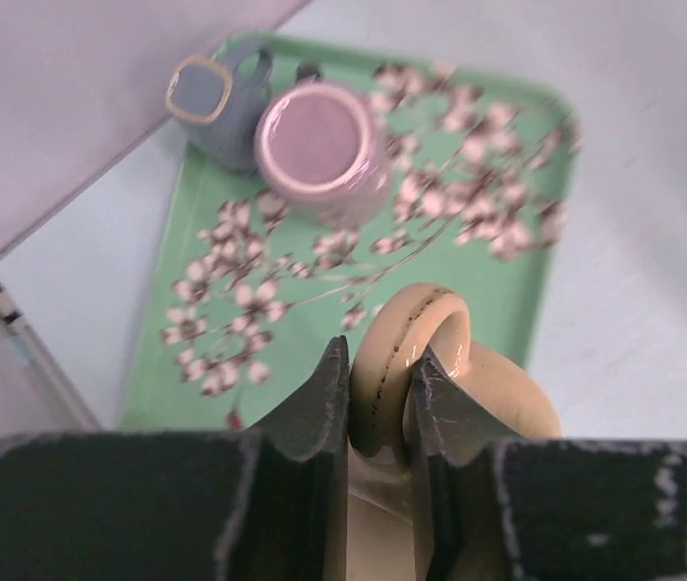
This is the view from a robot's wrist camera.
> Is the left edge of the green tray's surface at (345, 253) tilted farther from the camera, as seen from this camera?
Yes
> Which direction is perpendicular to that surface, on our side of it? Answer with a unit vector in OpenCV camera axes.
x=-0.18, y=-0.03, z=-0.98
